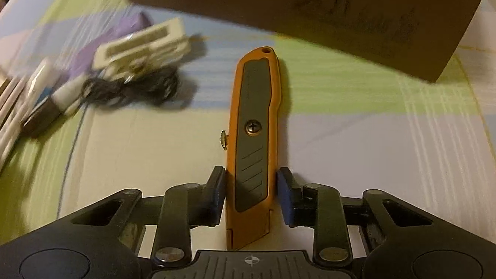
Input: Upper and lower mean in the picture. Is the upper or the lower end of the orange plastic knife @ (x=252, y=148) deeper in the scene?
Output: upper
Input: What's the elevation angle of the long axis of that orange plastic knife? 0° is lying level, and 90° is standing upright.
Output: 1 degree
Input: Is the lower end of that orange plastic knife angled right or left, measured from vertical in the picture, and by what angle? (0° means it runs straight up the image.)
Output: left by 4 degrees
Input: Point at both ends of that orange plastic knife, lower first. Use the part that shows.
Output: (x=245, y=250) and (x=259, y=46)
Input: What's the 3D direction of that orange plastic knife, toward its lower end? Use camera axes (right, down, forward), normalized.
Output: x=-0.07, y=0.92, z=-0.39
